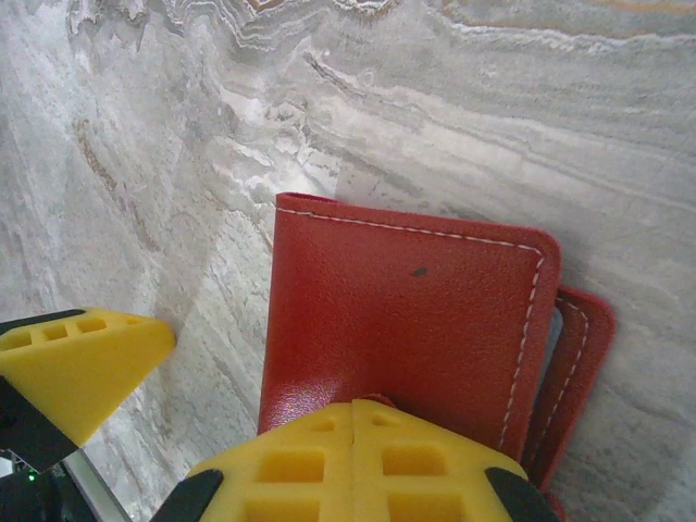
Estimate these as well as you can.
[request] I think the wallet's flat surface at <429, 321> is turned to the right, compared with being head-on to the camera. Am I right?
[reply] no
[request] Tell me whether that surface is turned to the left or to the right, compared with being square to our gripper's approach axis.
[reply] to the left
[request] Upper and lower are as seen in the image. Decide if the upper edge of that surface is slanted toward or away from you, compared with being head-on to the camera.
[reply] toward me
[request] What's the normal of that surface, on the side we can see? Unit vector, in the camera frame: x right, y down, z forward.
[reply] [-0.51, 0.15, -0.85]
